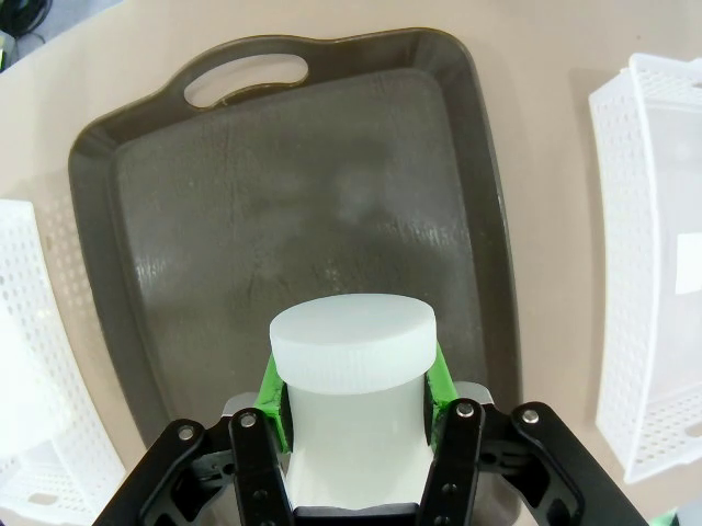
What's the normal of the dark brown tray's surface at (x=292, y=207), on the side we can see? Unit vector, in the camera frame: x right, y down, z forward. [-0.03, 0.16, -0.99]
